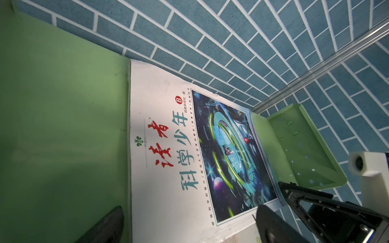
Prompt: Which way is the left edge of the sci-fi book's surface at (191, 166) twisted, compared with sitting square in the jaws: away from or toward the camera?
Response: toward

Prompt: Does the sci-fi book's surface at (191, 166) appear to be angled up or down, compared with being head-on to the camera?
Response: up

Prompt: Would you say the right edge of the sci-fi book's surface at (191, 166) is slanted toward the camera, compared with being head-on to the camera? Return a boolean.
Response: false

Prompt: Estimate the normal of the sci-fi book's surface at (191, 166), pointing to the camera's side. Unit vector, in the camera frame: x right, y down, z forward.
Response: x=0.61, y=-0.48, z=-0.63

